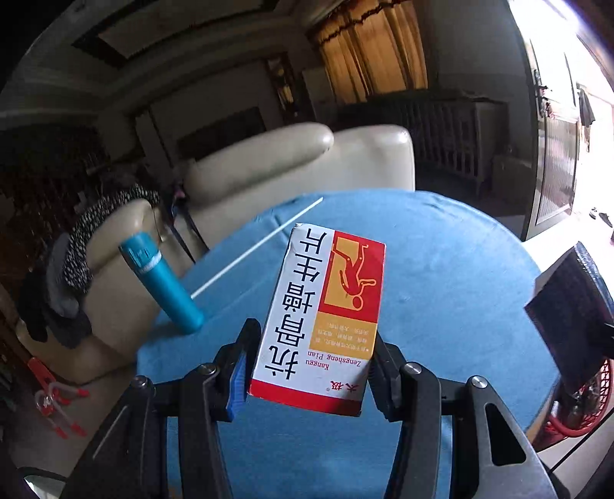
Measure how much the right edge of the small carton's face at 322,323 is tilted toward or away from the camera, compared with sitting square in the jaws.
0°
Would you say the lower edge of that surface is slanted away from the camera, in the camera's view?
No
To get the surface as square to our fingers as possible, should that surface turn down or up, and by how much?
Turn it down by 39°
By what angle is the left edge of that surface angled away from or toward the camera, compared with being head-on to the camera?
Toward the camera by 5°
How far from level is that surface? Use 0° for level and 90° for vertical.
33°
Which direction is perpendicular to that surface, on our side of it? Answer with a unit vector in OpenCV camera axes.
[0.02, -0.46, -0.89]
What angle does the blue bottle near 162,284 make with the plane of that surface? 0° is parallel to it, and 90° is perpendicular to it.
56°
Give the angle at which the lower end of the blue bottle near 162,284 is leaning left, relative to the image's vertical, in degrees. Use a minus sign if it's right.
-36
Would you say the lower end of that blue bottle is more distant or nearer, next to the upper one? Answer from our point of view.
More distant
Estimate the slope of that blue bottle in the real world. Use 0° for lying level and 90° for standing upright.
89°
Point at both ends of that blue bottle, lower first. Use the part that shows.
198,329 and 130,236
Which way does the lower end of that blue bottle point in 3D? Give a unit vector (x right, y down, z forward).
[0.27, 0.81, 0.52]
